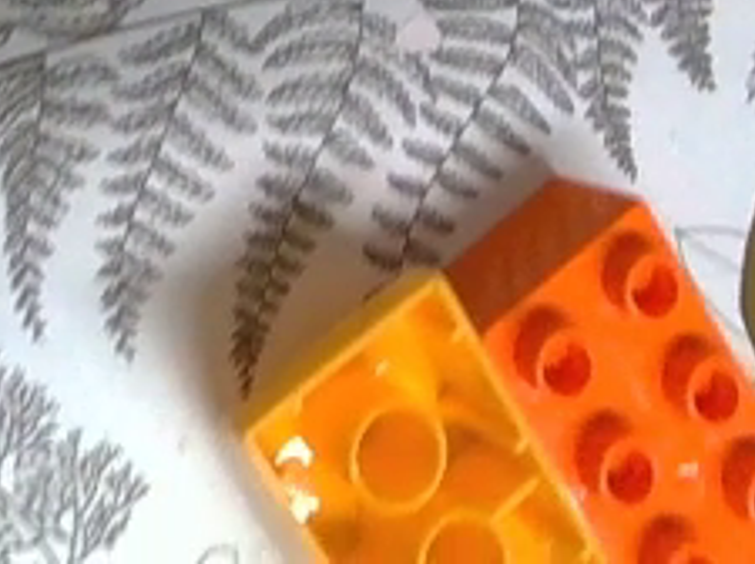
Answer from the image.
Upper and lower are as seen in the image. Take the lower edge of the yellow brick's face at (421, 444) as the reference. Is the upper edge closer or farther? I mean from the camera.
Closer.
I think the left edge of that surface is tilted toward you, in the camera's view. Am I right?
Yes.
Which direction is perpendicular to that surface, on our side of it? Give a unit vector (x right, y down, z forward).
(0.31, 0.20, -0.93)
